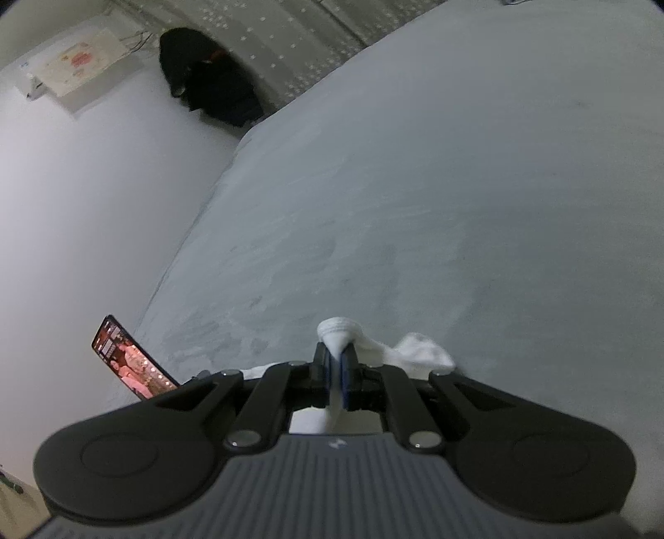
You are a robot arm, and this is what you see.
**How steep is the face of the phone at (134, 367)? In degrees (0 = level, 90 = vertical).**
57 degrees

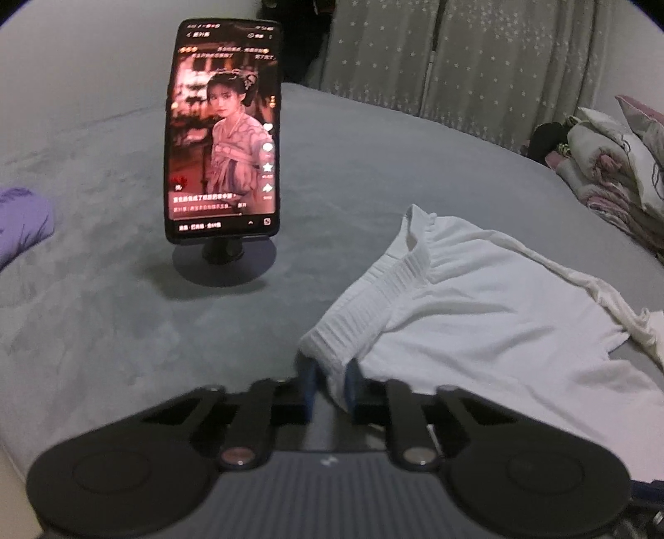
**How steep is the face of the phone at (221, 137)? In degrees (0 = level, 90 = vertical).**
63 degrees

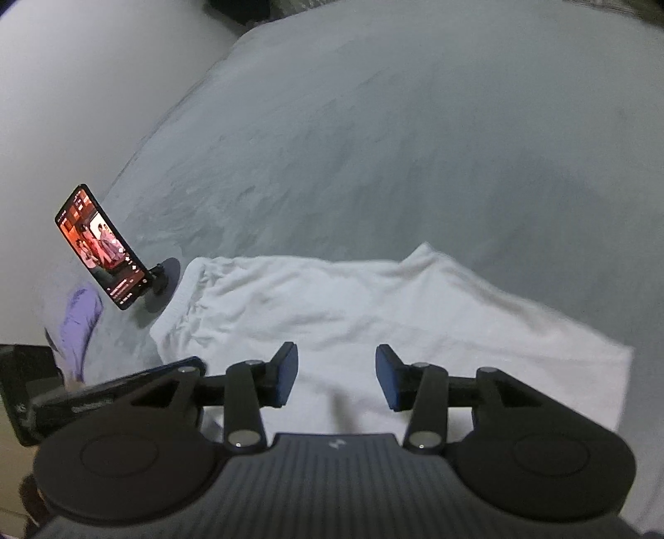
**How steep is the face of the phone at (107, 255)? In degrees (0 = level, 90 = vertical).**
62 degrees

